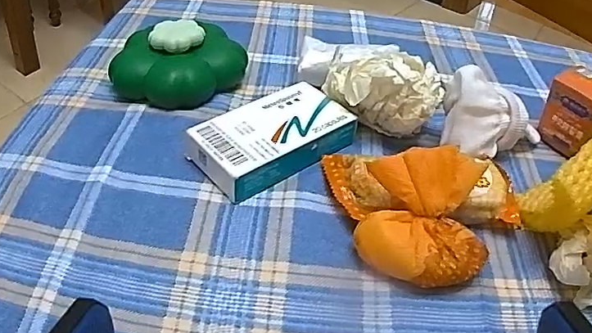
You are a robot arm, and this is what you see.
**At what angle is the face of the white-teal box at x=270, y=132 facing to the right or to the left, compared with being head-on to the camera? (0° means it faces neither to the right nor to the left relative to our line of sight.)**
Right by 3°

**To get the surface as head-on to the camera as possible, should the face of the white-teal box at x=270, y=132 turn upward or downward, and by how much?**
Turn it down by 51°

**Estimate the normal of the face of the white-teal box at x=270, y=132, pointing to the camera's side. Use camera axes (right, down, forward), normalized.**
x=0.07, y=-0.74, z=-0.67

